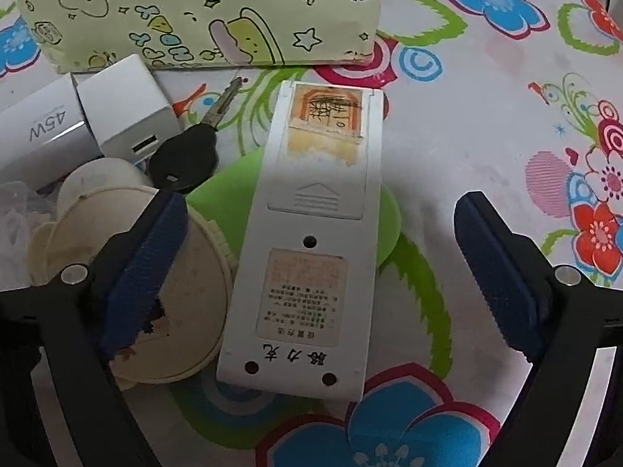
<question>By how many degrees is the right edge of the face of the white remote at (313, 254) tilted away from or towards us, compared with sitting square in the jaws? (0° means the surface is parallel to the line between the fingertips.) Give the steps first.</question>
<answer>Normal (right, down, forward): (-0.02, -0.33, -0.94)
Line between the fingertips: (1.00, 0.01, -0.02)
Result: 0 degrees</answer>
